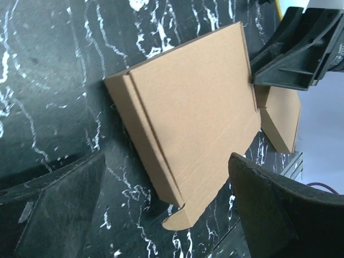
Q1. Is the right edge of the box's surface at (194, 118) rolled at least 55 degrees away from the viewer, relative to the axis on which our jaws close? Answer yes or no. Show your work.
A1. Normal (right, down, forward): (0.73, 0.04, -0.68)
Line between the fingertips: (1.00, 0.00, 0.01)
Result: no

